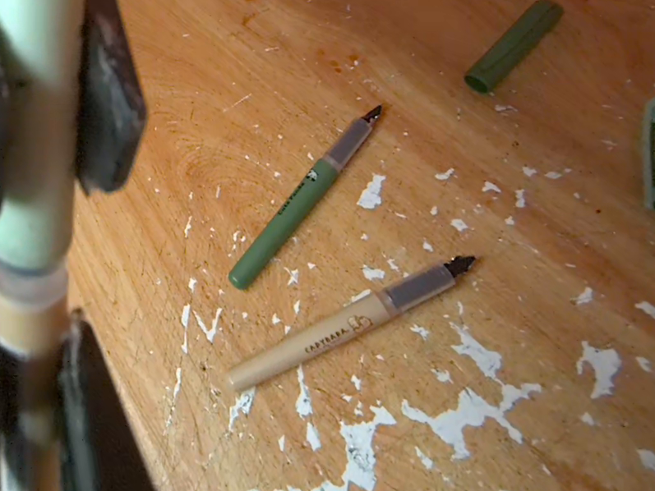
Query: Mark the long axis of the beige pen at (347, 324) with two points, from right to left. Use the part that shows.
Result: (476, 259) and (230, 383)
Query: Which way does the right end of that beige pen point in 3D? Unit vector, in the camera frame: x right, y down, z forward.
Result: x=0.86, y=-0.51, z=0.04
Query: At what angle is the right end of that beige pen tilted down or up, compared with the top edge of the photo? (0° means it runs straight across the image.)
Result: 27° up
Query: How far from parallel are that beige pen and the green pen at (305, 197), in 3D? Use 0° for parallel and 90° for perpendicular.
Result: 22°
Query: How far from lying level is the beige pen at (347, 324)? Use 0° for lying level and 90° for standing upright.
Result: 0°
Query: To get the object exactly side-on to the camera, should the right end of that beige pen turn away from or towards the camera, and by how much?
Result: 0°
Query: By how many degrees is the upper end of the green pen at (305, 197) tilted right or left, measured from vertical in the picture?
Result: 39° right
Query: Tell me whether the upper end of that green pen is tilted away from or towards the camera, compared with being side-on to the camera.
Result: away
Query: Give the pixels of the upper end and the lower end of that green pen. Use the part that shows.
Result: (379, 105) and (234, 285)
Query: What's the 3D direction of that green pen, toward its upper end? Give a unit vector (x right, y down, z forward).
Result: x=0.62, y=-0.76, z=0.20
